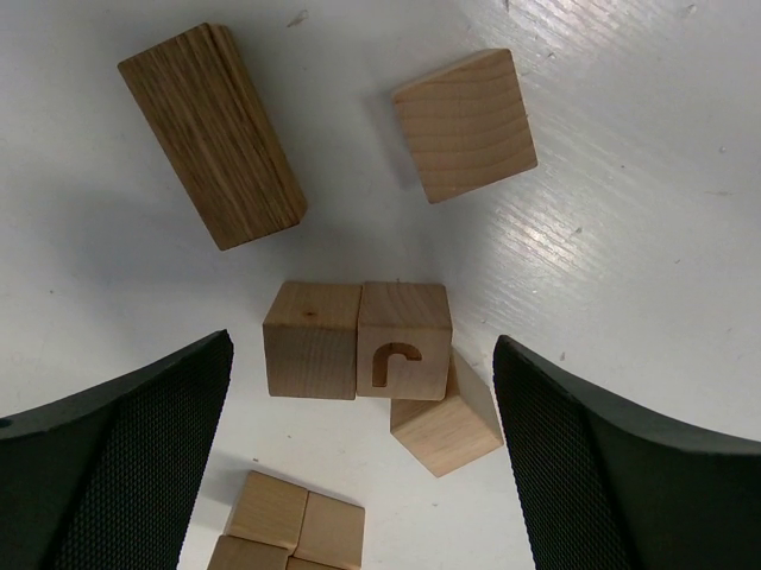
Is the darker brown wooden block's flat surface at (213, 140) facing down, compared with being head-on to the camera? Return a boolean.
True
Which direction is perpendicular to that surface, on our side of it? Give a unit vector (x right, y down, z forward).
x=-0.04, y=0.47, z=-0.88
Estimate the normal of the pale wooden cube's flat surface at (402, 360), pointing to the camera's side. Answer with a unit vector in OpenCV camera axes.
x=-0.02, y=0.45, z=-0.89
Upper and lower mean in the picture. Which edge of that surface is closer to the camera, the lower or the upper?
Upper.
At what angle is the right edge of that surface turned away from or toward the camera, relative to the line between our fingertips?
1 degree toward.
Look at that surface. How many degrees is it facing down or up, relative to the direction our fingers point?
24 degrees up.
